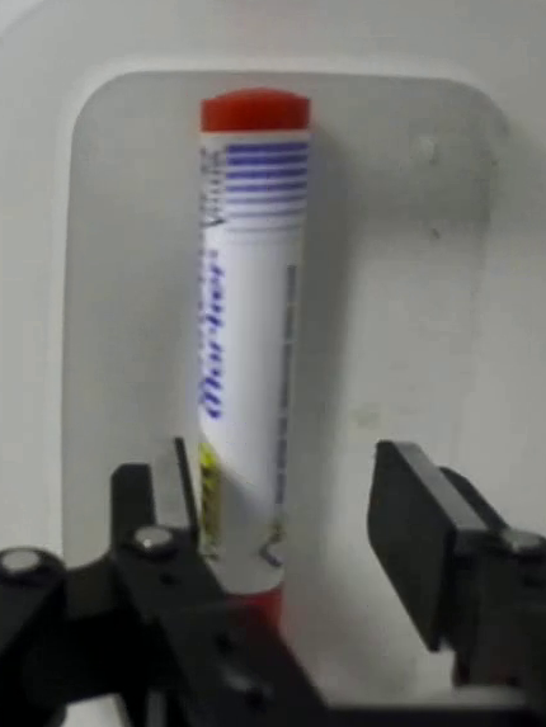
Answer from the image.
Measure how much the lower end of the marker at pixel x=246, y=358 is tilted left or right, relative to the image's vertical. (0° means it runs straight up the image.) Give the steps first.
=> Ends: lower x=232, y=619; upper x=259, y=89
Result: left by 3°
